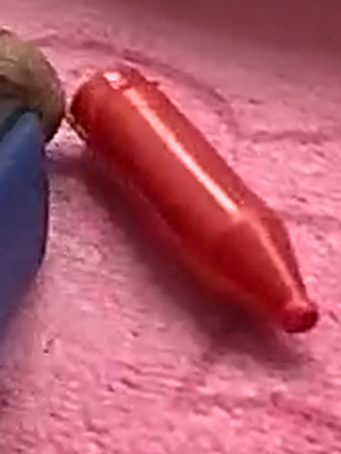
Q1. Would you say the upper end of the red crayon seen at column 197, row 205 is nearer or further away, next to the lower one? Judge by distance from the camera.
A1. further away

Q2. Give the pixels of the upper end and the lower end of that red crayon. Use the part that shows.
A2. column 87, row 78 and column 308, row 330

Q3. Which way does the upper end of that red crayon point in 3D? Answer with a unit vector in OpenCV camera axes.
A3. [-0.54, -0.65, 0.53]

